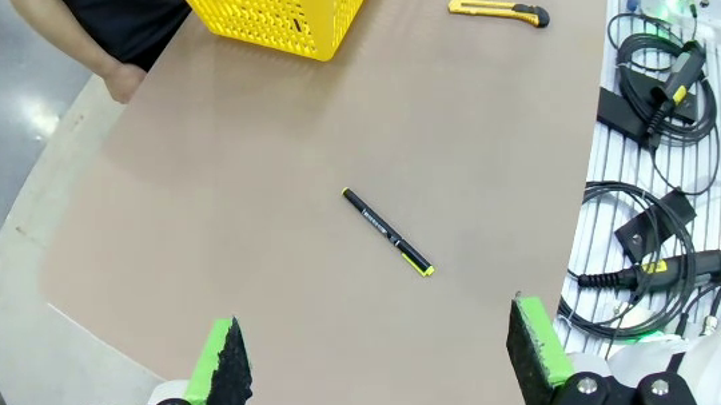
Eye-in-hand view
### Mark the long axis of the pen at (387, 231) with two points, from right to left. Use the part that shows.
(431, 274) and (343, 189)

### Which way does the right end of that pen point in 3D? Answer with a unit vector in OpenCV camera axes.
x=0.69, y=0.67, z=-0.28

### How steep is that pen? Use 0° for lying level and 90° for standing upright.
0°

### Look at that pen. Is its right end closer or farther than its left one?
closer

